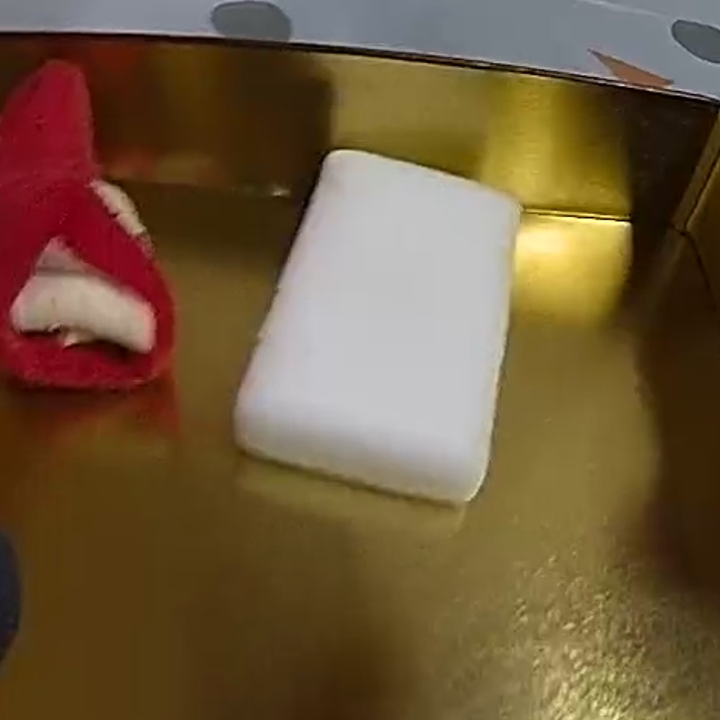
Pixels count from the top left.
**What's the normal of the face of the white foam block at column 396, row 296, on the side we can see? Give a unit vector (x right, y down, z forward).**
[0.17, -0.58, -0.80]

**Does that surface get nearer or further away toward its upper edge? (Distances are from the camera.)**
further away

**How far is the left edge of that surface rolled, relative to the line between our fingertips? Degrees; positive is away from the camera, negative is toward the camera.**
-10

